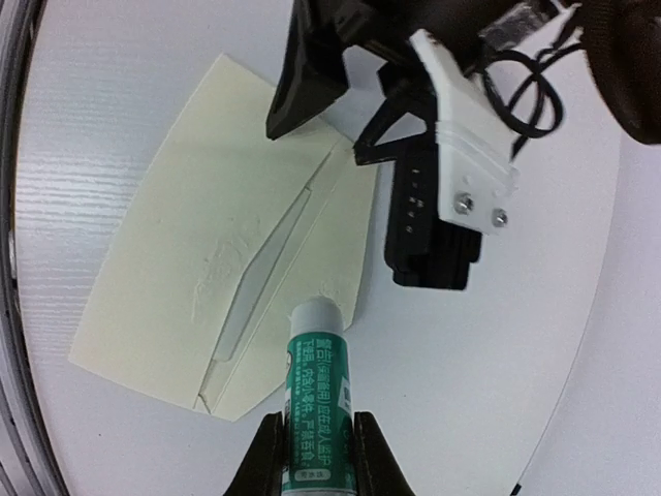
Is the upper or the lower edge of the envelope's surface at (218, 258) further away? The lower edge.
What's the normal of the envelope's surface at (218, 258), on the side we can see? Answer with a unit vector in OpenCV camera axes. [0.41, 0.22, -0.89]
